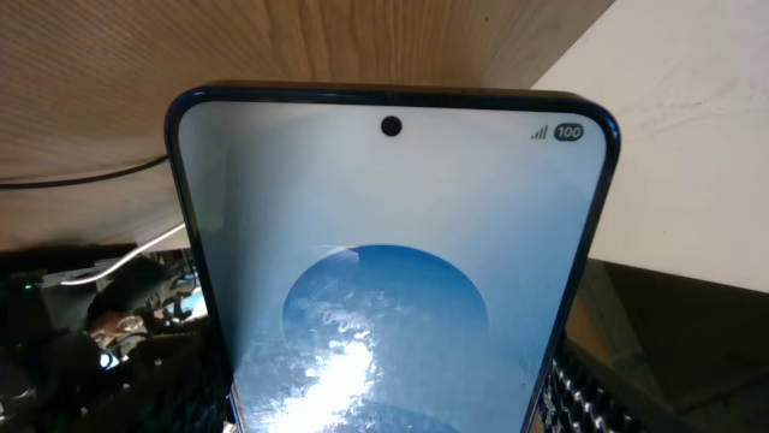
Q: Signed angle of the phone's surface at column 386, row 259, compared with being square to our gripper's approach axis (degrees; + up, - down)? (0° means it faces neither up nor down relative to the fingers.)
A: -1
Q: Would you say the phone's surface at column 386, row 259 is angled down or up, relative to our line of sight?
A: Down.
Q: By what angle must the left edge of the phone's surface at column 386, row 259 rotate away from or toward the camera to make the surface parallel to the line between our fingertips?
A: Turn it toward the camera by 2°.
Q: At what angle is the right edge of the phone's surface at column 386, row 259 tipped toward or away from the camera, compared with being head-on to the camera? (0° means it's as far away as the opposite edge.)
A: Toward the camera by 3°.
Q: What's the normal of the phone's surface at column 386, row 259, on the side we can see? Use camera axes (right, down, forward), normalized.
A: (-0.04, 0.45, -0.89)
